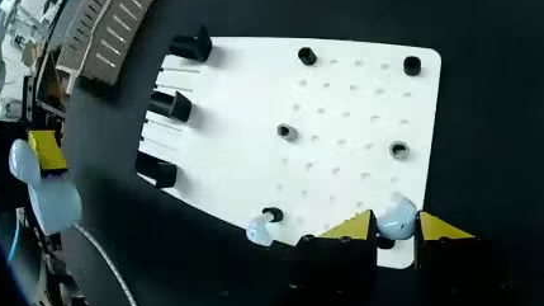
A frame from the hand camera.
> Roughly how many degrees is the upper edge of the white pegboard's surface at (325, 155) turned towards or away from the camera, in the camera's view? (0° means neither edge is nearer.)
Away by 7 degrees.
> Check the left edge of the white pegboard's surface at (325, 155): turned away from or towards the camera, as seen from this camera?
Away.
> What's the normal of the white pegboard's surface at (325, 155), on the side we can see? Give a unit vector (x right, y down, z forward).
x=-0.49, y=-0.13, z=-0.86
